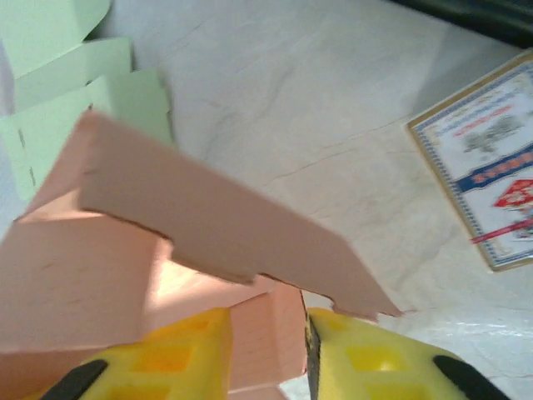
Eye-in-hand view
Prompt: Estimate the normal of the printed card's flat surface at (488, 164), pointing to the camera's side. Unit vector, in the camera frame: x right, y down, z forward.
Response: (-0.52, 0.23, -0.82)

